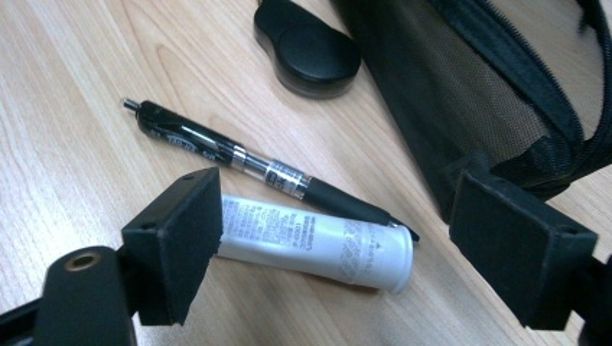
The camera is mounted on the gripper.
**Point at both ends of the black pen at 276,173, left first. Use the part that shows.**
120,105 and 420,236

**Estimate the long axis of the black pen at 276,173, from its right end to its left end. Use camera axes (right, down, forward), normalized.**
x=-0.92, y=-0.40, z=0.04

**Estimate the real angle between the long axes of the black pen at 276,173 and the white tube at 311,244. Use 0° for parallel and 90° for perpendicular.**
12°.

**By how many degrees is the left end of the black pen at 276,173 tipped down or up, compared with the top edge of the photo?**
Up by 24°.

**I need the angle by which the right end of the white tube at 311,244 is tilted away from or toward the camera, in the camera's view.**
0°.

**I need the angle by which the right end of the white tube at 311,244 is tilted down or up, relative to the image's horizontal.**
Down by 12°.

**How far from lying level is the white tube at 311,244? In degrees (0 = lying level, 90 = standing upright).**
8°.

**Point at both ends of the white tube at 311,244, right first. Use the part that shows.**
411,266 and 215,222

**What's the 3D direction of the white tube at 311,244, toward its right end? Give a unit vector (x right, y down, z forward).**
x=0.98, y=0.20, z=-0.06

